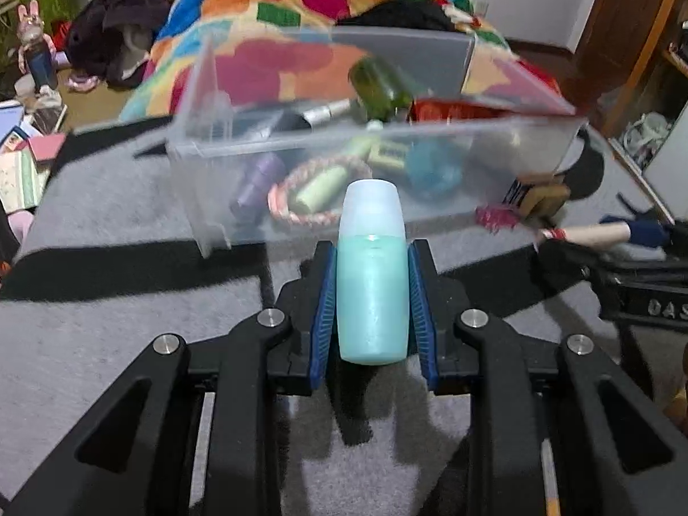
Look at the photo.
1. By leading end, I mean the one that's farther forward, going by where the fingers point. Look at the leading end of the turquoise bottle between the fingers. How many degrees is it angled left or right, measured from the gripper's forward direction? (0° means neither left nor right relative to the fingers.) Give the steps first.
Ends: upper (369, 178); lower (375, 365)
Axis, lower to upper (right, down, forward): [0.02, -0.91, 0.42]
Fingers: [0.07, -0.51, 0.86]
Result: 2 degrees left.
